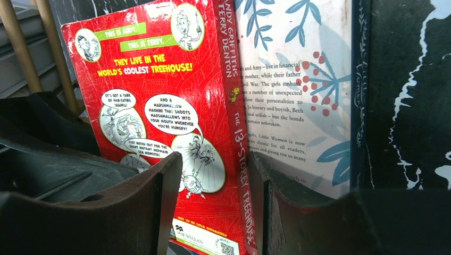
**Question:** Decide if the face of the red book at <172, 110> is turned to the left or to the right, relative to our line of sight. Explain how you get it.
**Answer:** Normal (right, down, forward): (-0.48, 0.35, -0.81)
Result: Left

